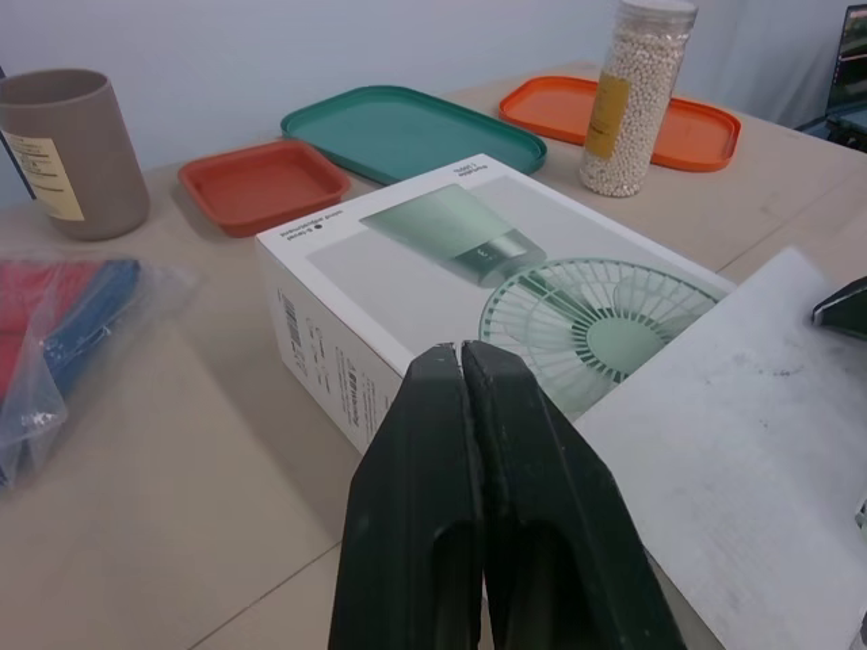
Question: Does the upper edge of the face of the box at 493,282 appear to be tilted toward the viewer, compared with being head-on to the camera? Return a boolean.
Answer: False

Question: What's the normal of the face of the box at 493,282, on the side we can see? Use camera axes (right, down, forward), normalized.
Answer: [0.06, -0.73, -0.68]

